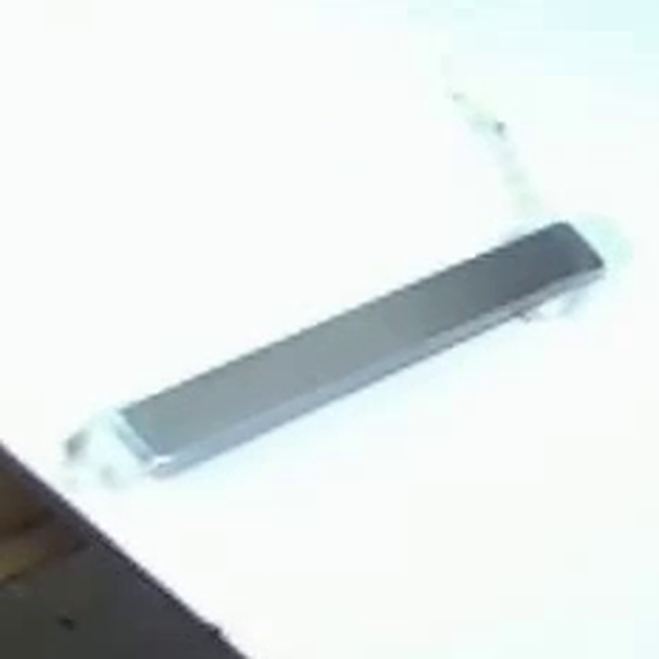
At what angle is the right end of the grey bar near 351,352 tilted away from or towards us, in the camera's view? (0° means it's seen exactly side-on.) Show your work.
Ends: right 598,240; left 72,477
Axis, left to right (right, down, forward): [0.83, -0.44, 0.34]
Result: away by 20°
